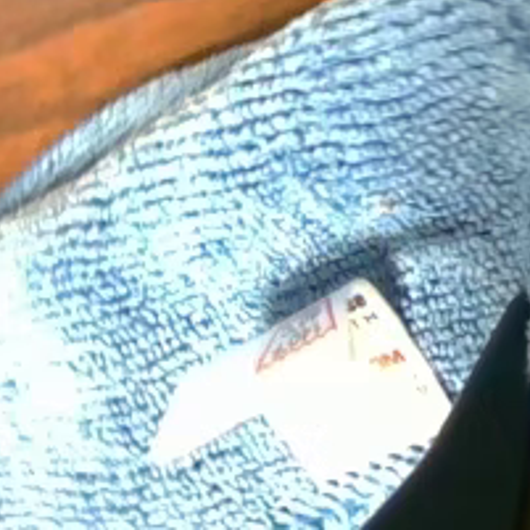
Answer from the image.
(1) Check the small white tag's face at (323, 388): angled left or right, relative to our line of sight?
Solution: Left.
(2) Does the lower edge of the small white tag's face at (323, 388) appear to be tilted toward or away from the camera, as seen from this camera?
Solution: Away.
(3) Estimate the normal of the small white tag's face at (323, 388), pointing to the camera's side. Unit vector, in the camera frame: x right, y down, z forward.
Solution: (-0.67, 0.24, -0.70)
